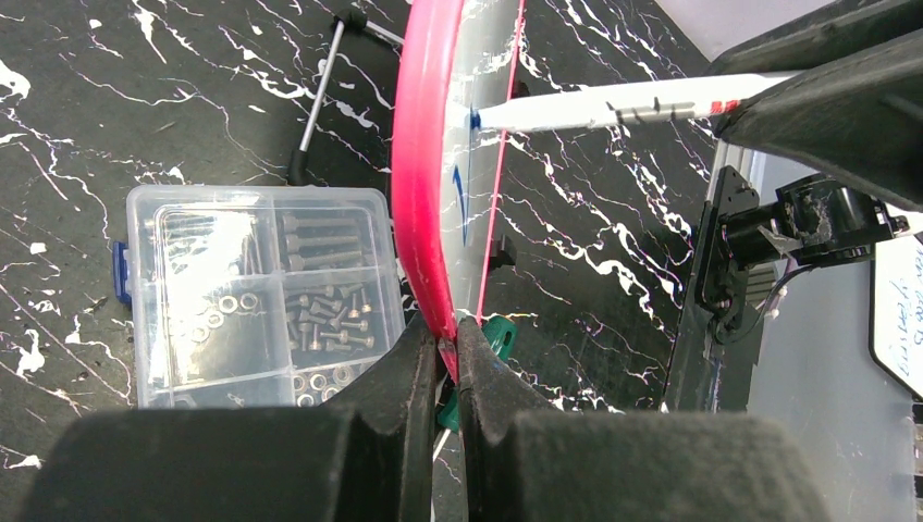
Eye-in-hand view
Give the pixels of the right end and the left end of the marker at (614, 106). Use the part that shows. (801, 85) and (462, 123)
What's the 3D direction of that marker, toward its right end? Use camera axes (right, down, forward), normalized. (0.99, -0.14, 0.10)
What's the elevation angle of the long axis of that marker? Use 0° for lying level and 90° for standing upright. 26 deg
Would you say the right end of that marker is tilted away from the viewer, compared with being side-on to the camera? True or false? true
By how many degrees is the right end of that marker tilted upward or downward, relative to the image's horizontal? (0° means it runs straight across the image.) 6 deg upward
